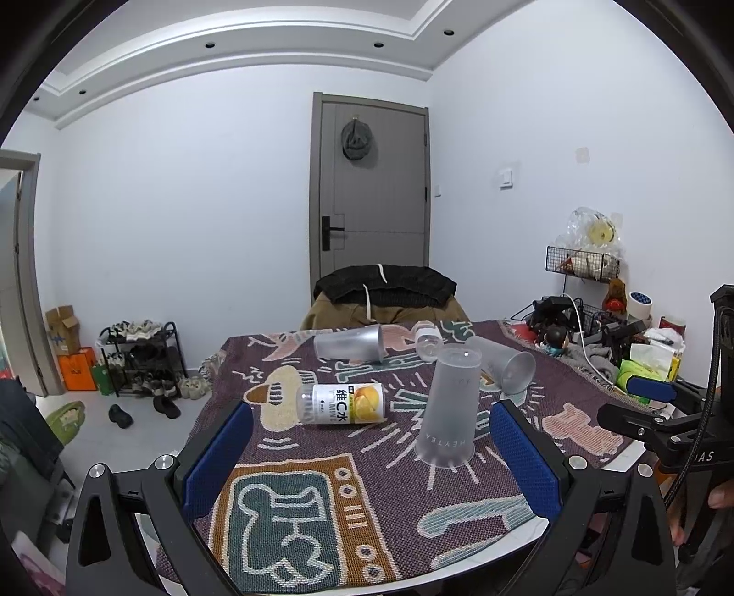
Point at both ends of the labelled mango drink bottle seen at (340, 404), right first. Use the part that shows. (384, 402) and (296, 405)
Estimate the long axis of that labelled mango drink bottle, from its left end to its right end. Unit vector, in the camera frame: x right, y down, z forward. x=1.00, y=-0.03, z=0.08
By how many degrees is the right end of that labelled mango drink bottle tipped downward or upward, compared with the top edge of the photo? Upward by 2°.
